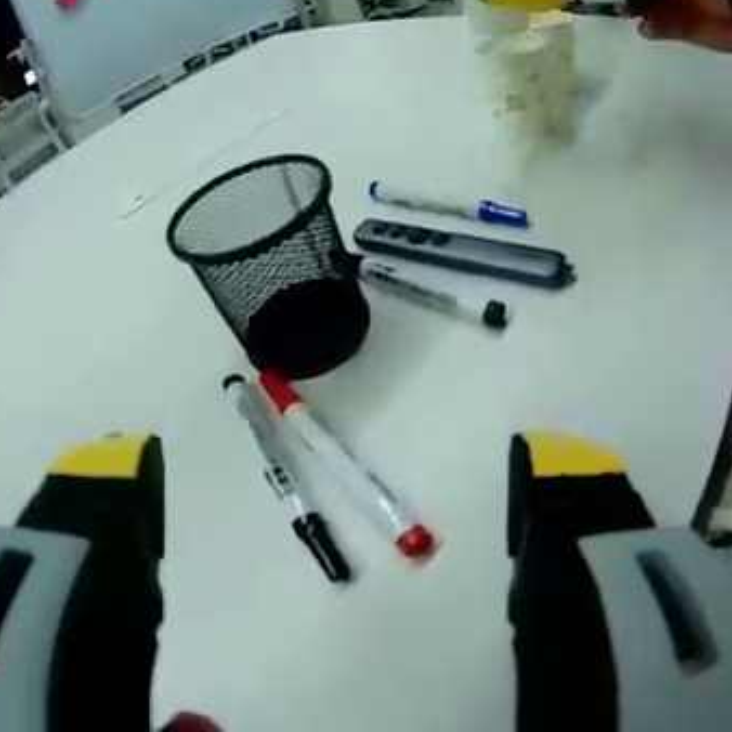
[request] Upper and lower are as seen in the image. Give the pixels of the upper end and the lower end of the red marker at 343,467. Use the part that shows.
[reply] 262,374 and 430,553
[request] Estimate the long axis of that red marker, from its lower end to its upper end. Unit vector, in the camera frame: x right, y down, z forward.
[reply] x=-0.62, y=-0.53, z=0.59
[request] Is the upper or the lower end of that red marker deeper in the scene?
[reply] upper
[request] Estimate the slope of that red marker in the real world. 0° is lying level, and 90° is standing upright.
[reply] 0°
